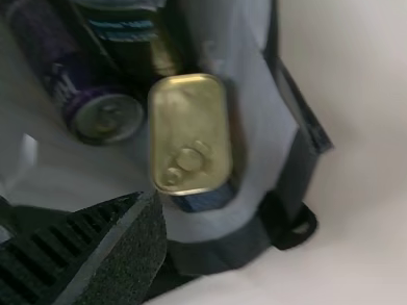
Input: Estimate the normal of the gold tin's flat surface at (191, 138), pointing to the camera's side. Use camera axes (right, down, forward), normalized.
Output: x=-0.19, y=-0.44, z=-0.88
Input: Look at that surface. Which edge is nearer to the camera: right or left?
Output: The right edge.
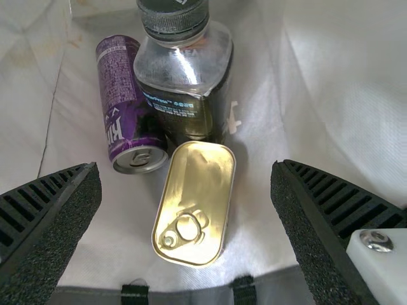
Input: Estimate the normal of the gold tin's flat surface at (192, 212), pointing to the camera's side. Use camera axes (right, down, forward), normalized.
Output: x=-0.08, y=-0.38, z=-0.92
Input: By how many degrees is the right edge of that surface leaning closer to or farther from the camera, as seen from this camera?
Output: 7° closer to the camera.
